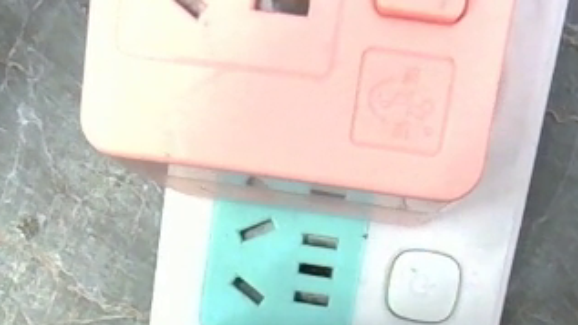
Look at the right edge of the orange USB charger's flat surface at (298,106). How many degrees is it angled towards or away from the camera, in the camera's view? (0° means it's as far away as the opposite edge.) 2 deg towards
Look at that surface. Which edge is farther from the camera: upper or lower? Upper
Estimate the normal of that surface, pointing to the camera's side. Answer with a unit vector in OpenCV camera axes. x=-0.05, y=-0.11, z=-0.99
